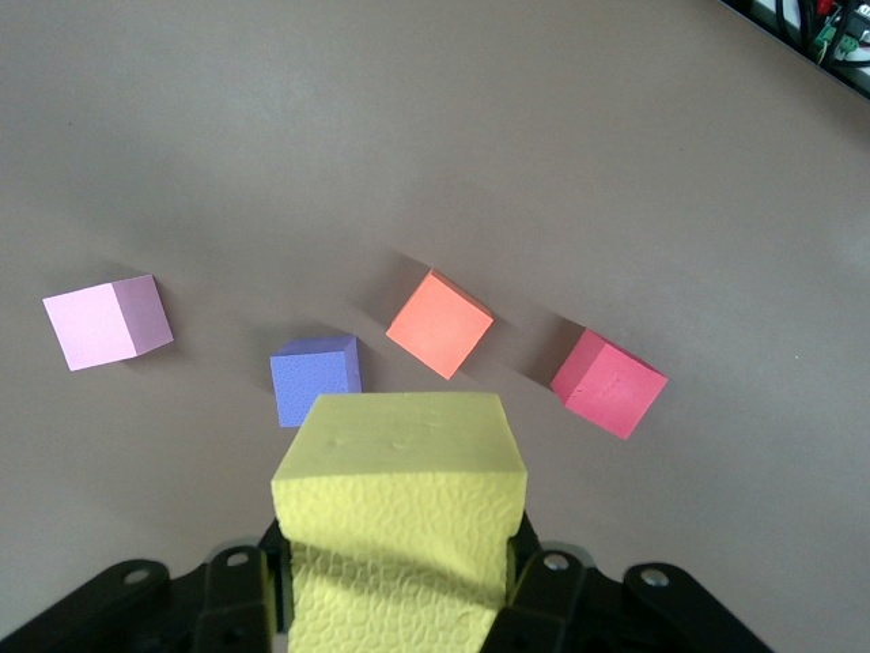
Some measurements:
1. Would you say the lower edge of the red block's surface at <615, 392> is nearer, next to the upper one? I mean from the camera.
No.
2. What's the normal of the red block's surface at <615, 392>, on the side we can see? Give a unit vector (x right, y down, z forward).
x=-0.03, y=0.22, z=-0.97
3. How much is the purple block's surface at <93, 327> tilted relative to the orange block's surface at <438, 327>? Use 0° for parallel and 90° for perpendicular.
1°.
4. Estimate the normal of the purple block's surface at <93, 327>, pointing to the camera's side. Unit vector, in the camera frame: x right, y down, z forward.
x=-0.02, y=0.21, z=-0.98
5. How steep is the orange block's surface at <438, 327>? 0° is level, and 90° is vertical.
0°.
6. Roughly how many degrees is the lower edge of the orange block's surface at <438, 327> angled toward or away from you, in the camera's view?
12° away from me.
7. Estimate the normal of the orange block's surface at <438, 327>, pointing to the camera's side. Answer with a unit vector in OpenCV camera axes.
x=-0.03, y=0.20, z=-0.98
